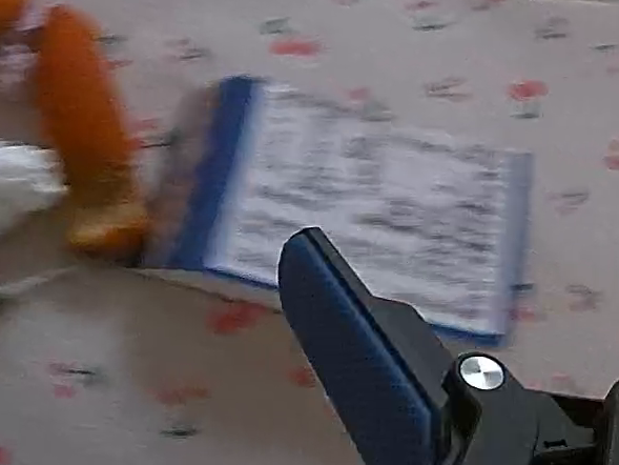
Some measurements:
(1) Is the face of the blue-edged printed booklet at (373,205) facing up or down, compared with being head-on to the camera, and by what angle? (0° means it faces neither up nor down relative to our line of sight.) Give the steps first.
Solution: Normal (right, down, forward): (0.22, -0.28, -0.93)
Result: 20° up
